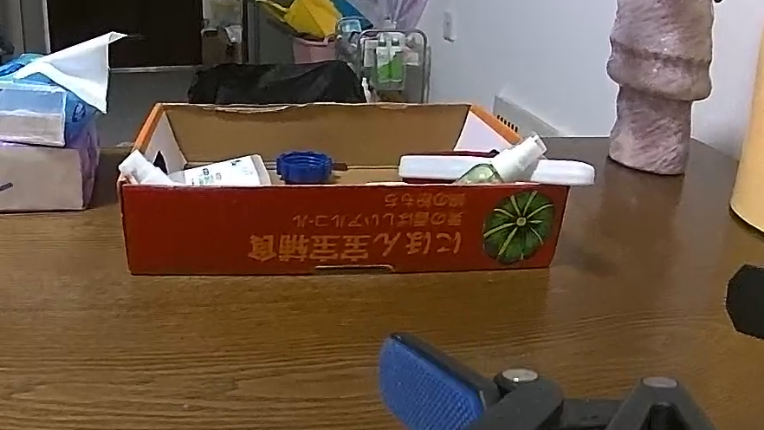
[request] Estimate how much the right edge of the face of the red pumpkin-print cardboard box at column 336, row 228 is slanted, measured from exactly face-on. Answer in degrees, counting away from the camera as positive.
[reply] 9
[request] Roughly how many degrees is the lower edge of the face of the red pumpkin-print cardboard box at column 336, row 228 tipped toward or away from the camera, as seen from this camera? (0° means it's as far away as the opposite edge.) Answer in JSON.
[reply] {"direction": "away", "degrees": 29}
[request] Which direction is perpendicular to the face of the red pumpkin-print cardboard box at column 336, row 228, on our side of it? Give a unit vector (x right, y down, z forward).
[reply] x=0.20, y=0.46, z=-0.87
